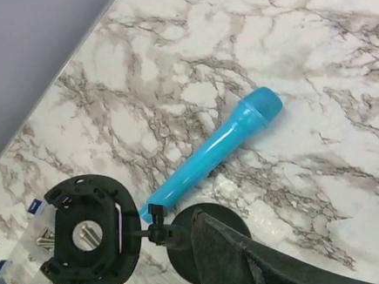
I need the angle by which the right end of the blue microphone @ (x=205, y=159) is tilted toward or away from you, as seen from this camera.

toward by 4 degrees

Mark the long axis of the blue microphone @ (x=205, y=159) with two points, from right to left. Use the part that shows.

(x=275, y=94) and (x=141, y=217)

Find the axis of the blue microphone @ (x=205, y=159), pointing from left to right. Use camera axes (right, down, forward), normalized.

[0.71, -0.70, -0.07]

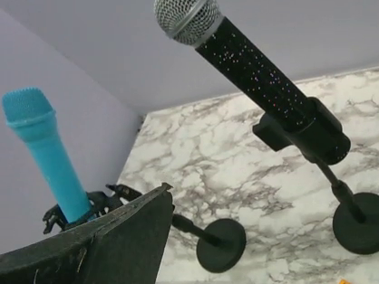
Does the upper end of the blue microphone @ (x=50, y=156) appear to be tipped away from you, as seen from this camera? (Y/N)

N

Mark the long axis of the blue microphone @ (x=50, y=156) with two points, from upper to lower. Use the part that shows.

(x=17, y=89) and (x=80, y=218)

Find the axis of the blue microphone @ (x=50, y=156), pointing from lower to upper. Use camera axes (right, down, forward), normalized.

[-0.25, -0.89, -0.37]

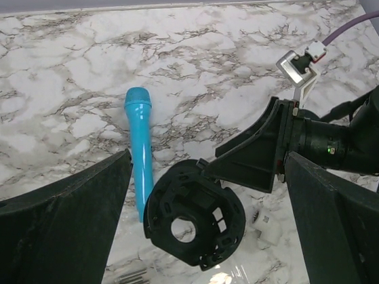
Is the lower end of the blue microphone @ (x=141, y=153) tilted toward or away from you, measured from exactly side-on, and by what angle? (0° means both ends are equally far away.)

toward by 10 degrees

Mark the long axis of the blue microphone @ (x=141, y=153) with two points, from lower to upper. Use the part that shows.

(x=145, y=221) and (x=138, y=87)

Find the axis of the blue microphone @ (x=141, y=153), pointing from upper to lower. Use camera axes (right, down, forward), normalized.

[0.09, 0.98, -0.19]

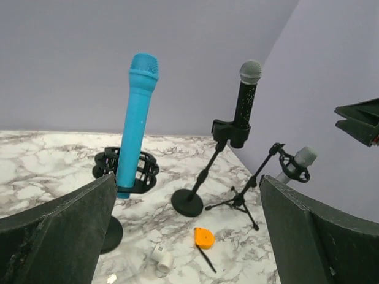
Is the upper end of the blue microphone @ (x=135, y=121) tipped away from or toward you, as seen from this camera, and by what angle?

toward by 2 degrees

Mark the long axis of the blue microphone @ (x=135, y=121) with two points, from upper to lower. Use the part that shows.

(x=147, y=53) and (x=124, y=187)

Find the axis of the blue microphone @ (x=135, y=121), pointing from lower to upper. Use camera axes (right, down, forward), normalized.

[0.19, -0.98, -0.08]

